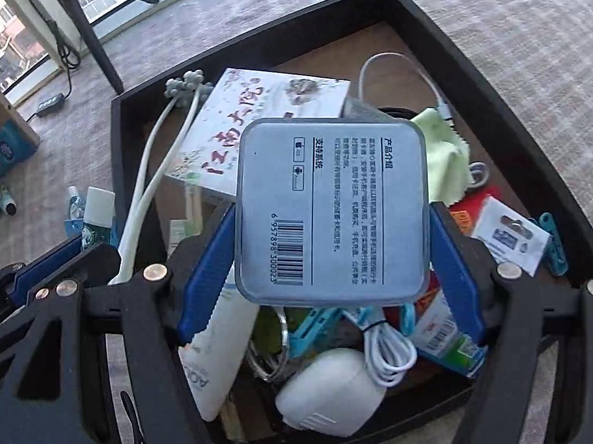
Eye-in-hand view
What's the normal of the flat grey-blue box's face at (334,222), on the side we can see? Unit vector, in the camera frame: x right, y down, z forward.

[-0.11, -0.01, -0.99]

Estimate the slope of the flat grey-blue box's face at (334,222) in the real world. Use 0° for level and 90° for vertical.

15 deg

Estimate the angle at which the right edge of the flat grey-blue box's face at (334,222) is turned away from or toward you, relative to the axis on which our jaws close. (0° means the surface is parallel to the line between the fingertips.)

0 deg

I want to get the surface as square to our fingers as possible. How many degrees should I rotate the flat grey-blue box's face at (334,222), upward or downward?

turn it 33 deg downward

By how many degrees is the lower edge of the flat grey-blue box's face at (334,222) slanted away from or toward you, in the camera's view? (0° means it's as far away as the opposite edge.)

0 deg

